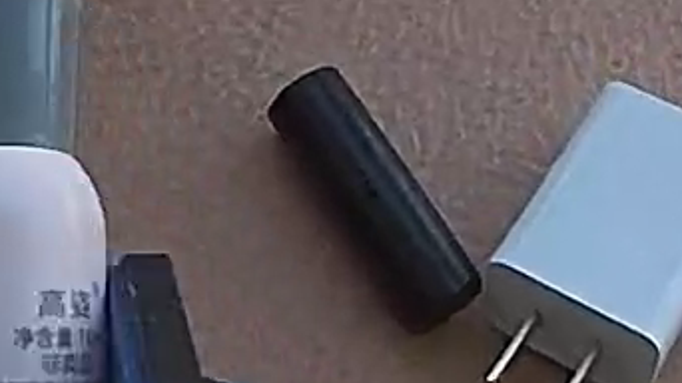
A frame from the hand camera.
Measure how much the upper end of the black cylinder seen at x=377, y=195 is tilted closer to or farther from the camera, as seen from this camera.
farther from the camera by 15 degrees
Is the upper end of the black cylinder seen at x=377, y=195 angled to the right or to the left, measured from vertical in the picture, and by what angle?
to the left by 34 degrees
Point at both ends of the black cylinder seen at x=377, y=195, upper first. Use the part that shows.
x=297, y=78 and x=456, y=313
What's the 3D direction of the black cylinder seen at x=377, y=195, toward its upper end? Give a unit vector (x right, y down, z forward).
x=-0.54, y=-0.80, z=0.28
